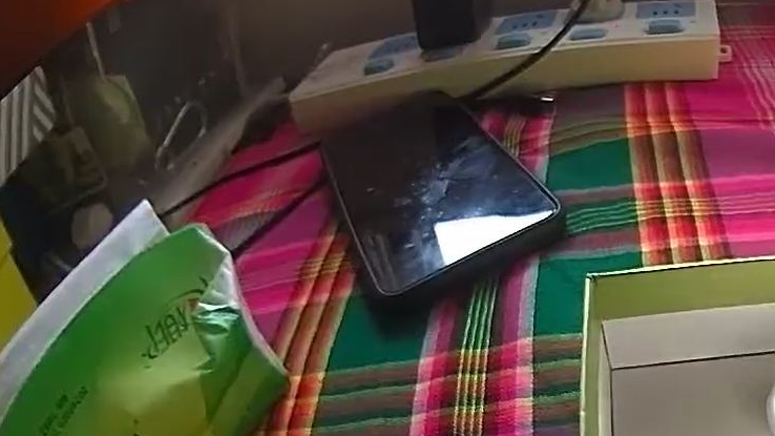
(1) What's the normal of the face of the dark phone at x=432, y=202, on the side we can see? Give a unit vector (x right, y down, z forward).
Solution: [-0.33, -0.80, -0.50]
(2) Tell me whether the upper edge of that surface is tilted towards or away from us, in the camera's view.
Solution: away
